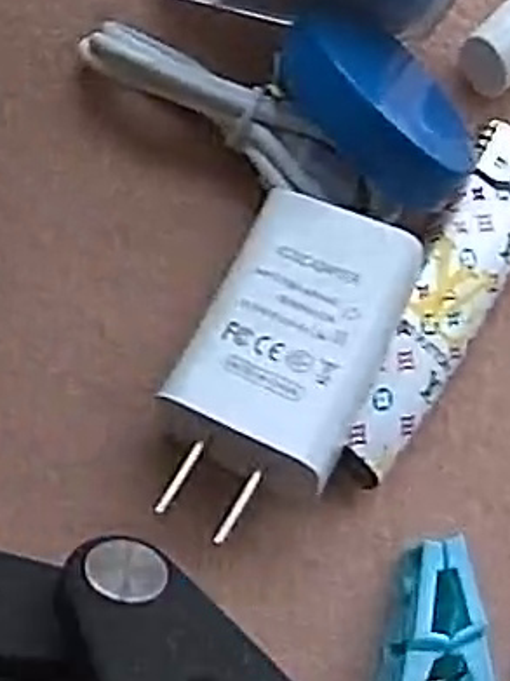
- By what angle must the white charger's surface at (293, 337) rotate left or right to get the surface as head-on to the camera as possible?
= Turn it left by 3°.
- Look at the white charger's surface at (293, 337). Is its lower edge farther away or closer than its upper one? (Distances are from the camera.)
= Closer.
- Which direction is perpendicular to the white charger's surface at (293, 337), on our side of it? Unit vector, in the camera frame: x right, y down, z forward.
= x=0.01, y=-0.39, z=-0.92
